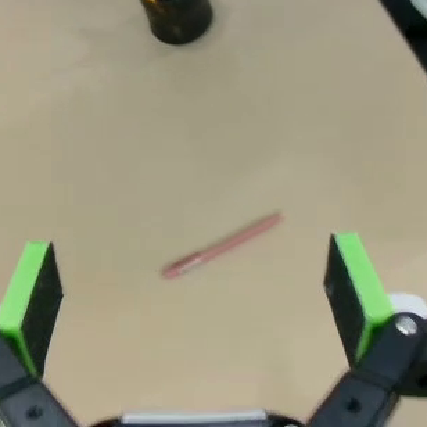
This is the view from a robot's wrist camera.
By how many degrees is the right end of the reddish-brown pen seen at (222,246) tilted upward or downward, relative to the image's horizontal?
upward by 27°
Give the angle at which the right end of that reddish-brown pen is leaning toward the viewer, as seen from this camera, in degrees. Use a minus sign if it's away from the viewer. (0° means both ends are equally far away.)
2
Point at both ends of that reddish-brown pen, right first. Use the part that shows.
(281,216) and (162,276)
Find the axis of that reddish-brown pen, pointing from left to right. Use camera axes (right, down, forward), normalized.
(0.89, -0.46, -0.01)
